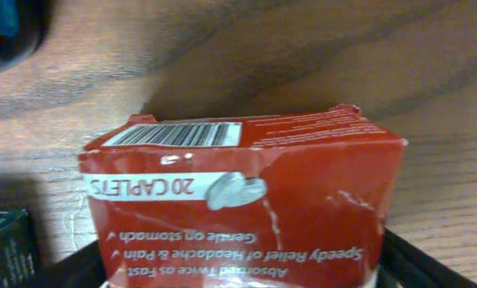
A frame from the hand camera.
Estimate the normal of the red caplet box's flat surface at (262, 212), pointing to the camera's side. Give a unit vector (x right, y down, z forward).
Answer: [-0.04, 0.24, -0.97]
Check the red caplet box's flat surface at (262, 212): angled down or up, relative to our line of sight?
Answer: down
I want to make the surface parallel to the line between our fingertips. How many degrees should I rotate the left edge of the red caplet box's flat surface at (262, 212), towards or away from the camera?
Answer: turn it away from the camera by 1 degree
